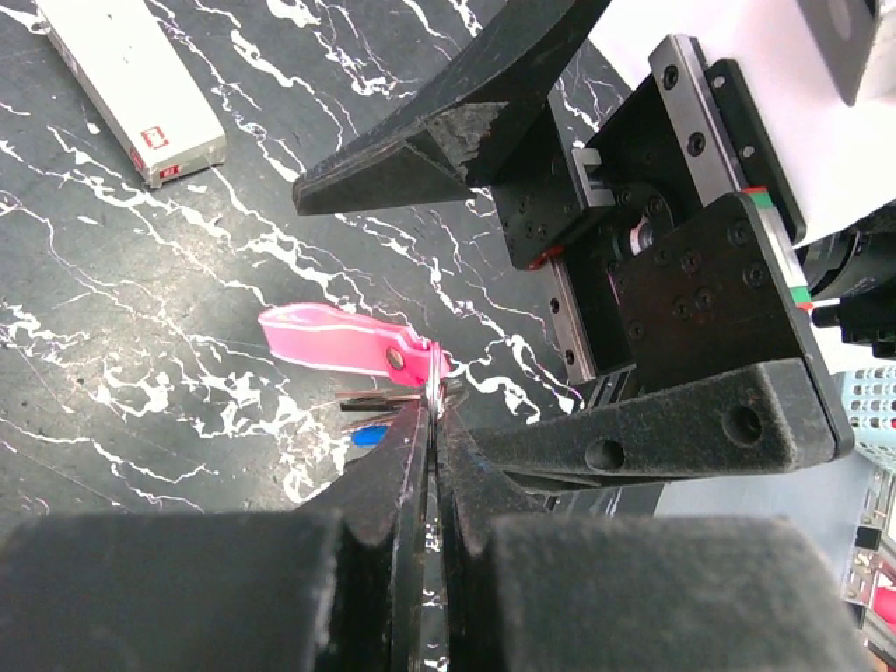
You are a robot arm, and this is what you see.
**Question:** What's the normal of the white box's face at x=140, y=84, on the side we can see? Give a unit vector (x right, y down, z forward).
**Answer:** x=0.48, y=-0.08, z=-0.87

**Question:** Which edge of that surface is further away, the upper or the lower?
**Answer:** The upper edge

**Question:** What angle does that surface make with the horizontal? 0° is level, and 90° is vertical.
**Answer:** 2 deg

